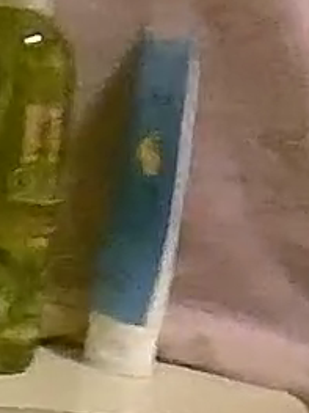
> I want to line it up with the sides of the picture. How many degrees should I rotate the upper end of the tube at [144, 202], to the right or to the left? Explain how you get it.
Ends: upper [169, 32]; lower [113, 373]
Result: Turn it 9° left.
